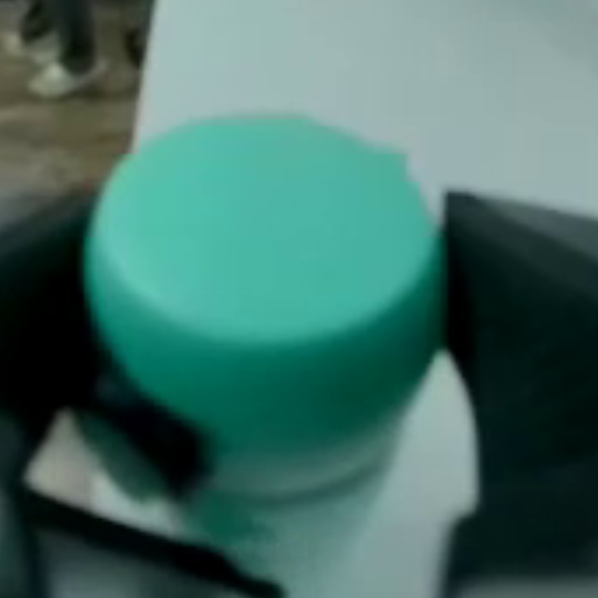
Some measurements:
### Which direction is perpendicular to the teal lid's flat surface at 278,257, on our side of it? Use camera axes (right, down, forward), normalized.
x=0.13, y=-0.36, z=-0.92

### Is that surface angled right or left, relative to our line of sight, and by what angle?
right by 6 degrees

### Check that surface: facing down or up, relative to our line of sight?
up

